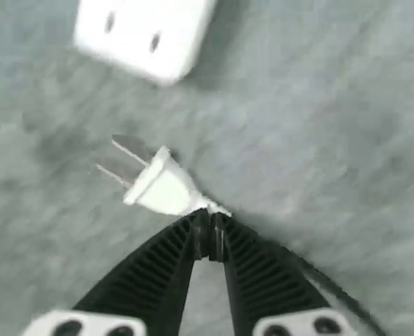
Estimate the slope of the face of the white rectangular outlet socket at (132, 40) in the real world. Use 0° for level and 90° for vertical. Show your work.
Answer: Normal (right, down, forward): (-0.15, 0.45, -0.88)
Up: (-0.13, 0.44, -0.89)
Result: 2 degrees.
